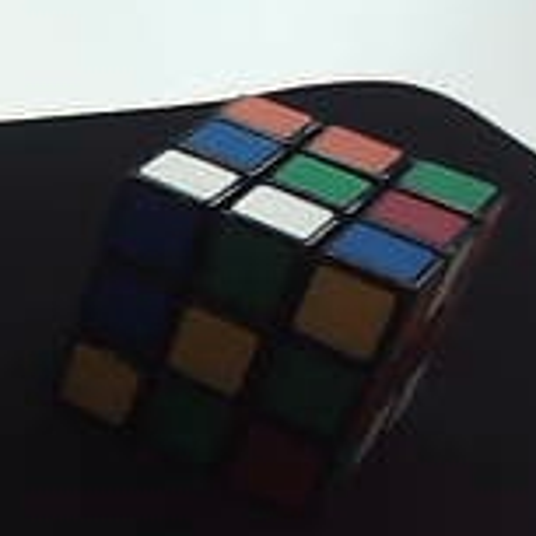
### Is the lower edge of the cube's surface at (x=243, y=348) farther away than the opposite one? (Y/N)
Y

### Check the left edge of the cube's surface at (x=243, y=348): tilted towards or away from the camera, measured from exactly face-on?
Away.

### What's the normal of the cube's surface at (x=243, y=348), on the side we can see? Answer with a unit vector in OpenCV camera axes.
(-0.32, 0.35, -0.88)

